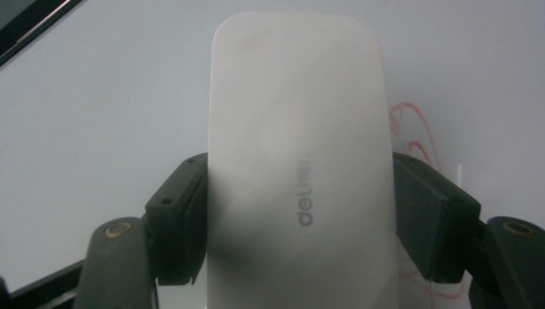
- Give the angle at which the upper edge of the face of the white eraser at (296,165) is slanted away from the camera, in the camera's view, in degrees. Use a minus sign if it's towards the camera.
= 5
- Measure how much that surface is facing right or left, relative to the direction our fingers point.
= Right by 2 degrees
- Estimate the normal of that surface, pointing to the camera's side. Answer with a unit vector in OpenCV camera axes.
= [0.03, -0.13, -0.99]
